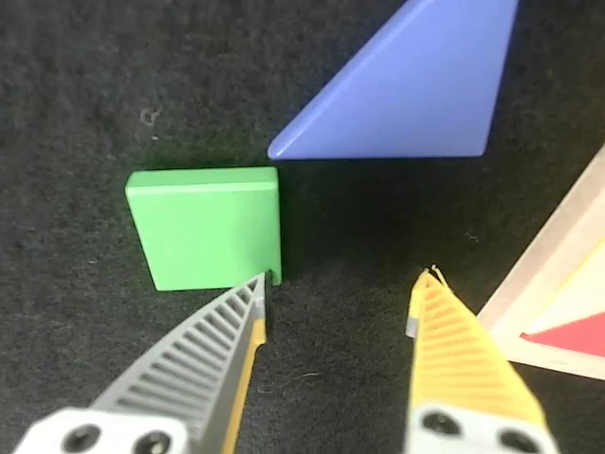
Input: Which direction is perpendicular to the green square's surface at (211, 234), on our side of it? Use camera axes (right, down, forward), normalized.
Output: [0.02, 0.61, -0.79]
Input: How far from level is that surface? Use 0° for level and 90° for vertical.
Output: 3 deg
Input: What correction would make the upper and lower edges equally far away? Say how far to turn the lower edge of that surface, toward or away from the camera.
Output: Turn it toward the camera by 39 deg
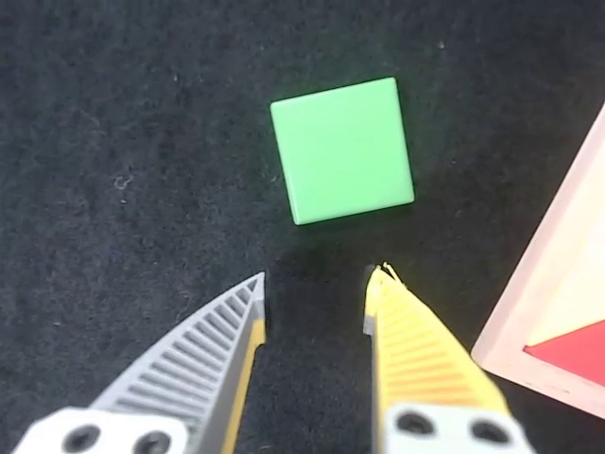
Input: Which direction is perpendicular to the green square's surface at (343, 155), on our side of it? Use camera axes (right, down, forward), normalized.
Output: [0.01, 0.17, -0.99]
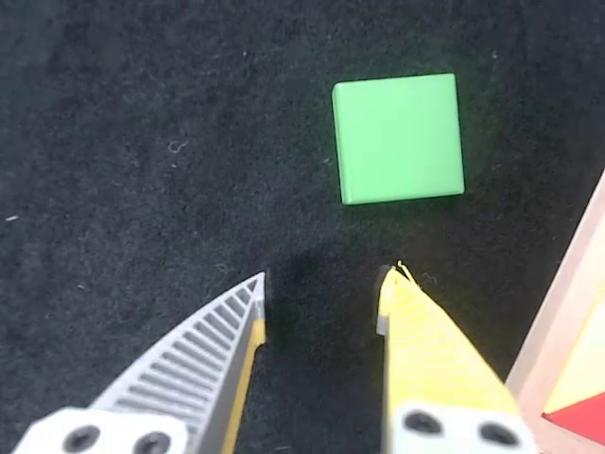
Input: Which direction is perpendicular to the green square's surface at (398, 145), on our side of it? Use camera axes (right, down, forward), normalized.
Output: [0.04, 0.03, -1.00]
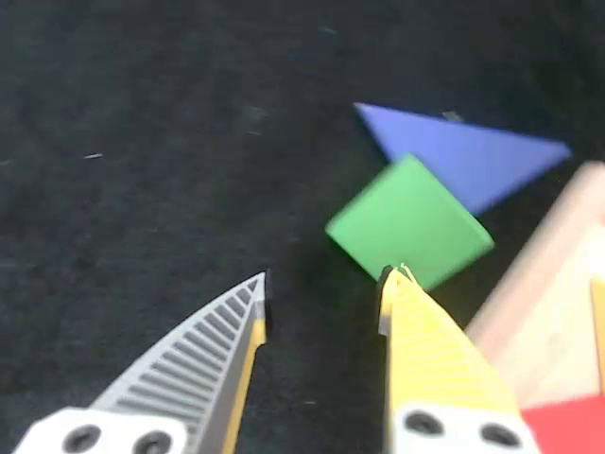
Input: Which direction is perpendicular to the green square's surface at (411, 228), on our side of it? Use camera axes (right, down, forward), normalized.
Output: [-0.22, 0.26, -0.94]
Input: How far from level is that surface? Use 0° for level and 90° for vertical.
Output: 16 deg
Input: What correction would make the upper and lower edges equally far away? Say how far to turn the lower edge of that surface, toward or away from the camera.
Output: Turn it toward the camera by 15 deg
